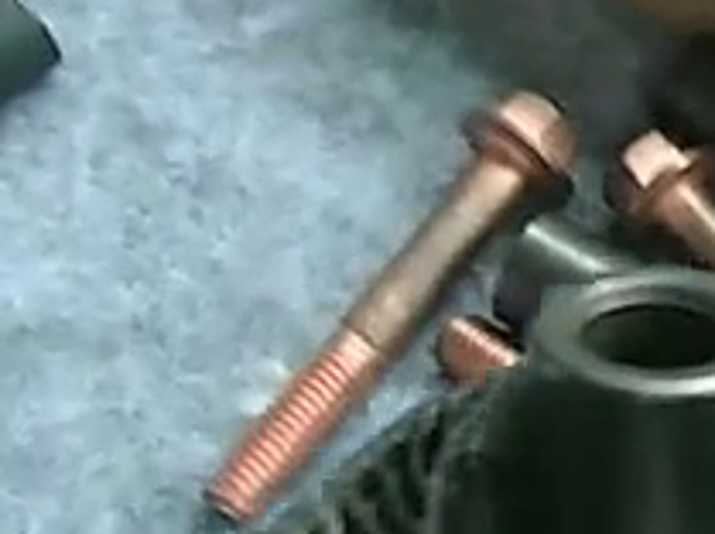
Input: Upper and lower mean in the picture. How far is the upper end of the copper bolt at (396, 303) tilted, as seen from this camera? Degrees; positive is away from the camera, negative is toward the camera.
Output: 12
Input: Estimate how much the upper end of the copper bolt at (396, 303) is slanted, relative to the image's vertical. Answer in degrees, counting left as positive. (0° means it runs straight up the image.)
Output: -39
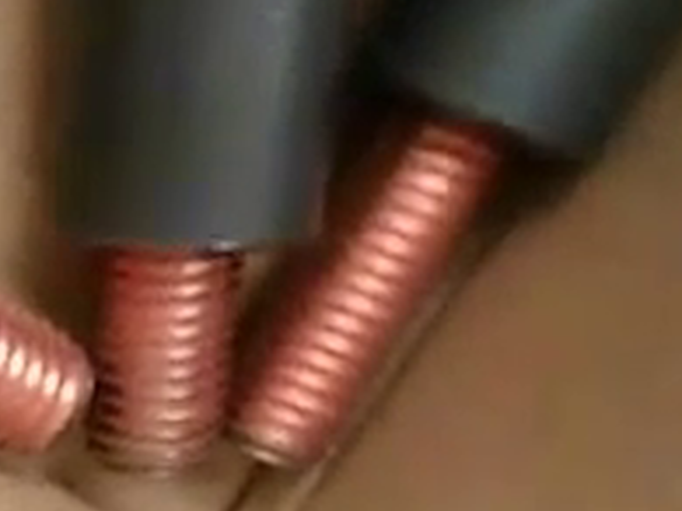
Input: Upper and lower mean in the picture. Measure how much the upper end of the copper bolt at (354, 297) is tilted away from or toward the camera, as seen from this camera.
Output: Away from the camera by 2 deg
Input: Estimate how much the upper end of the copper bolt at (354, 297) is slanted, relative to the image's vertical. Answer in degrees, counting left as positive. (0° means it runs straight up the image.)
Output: -32
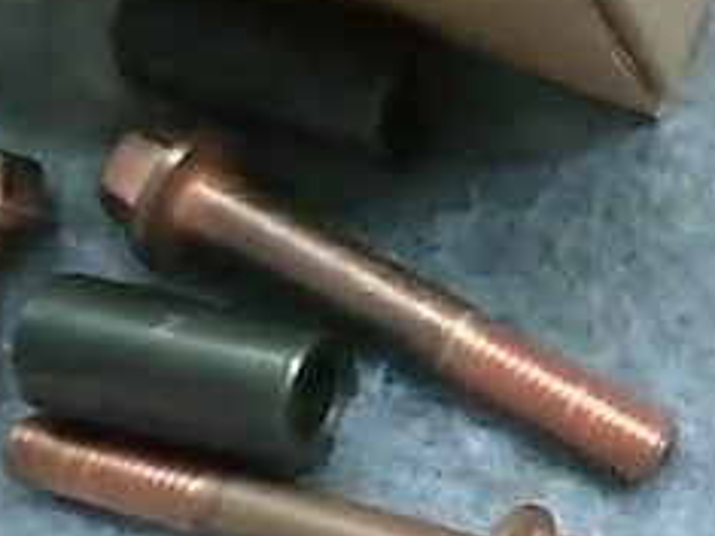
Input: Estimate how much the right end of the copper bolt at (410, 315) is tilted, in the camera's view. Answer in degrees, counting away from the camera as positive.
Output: -18
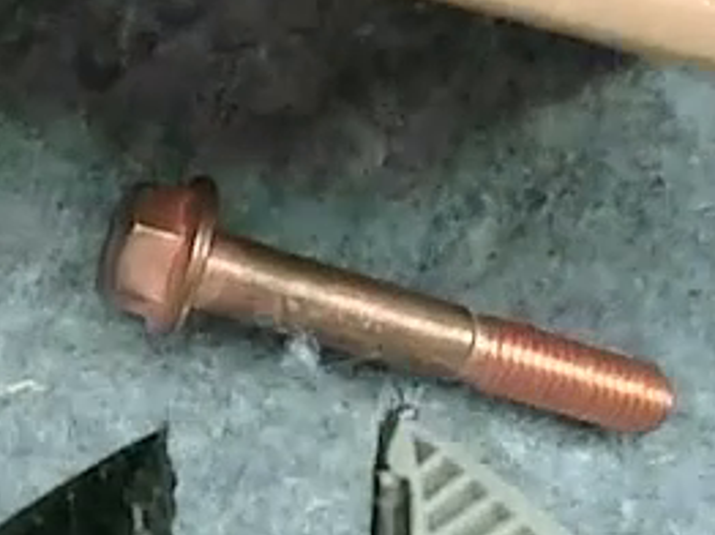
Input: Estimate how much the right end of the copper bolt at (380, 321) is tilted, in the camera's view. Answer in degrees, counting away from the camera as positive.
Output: 23
